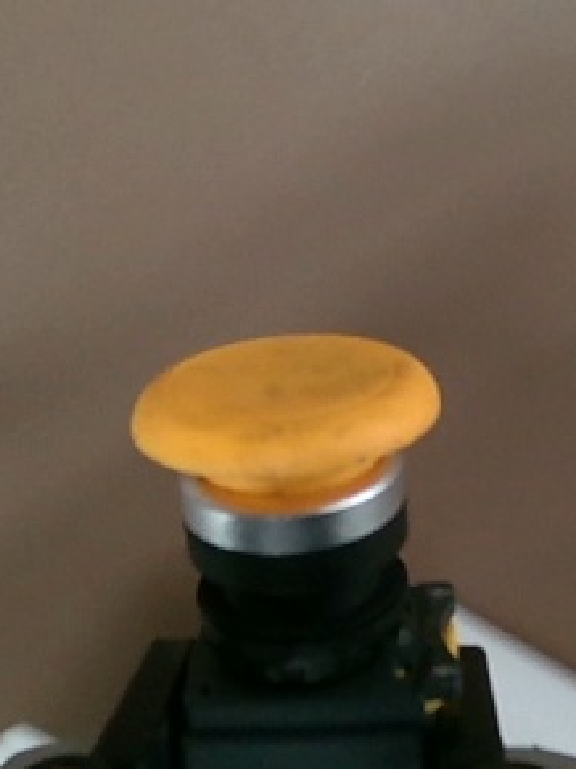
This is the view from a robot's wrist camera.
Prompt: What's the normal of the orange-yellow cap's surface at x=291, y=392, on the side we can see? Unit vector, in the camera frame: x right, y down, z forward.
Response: (-0.09, -0.90, -0.43)

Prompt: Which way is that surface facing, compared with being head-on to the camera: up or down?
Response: up

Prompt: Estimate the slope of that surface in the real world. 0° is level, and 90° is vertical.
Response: 84 deg

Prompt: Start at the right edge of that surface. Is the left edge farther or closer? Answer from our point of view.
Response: farther

